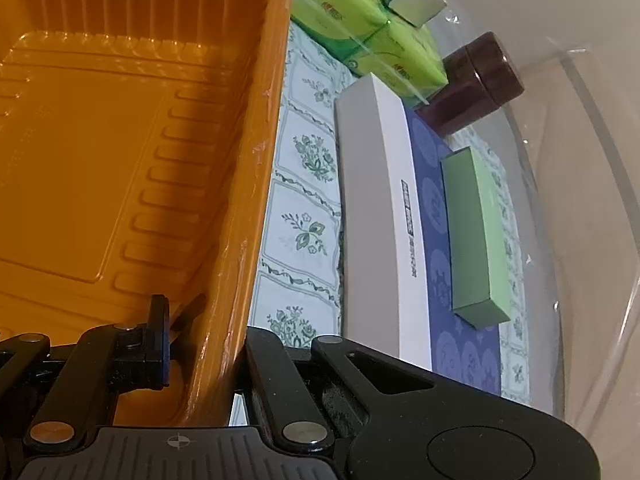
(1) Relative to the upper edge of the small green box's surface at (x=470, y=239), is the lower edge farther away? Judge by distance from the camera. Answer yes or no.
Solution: no
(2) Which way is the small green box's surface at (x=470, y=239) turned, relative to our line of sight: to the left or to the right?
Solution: to the left
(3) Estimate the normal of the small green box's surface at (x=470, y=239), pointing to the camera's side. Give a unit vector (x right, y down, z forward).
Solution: [-0.62, -0.42, -0.66]
